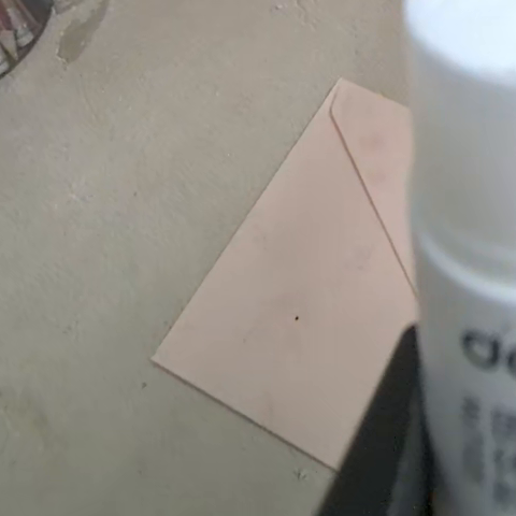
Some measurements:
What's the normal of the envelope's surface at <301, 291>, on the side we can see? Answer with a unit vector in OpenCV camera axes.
x=-0.27, y=-0.38, z=-0.88

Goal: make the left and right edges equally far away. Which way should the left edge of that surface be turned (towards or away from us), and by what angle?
turn it towards us by 14 degrees

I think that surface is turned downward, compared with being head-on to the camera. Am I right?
no

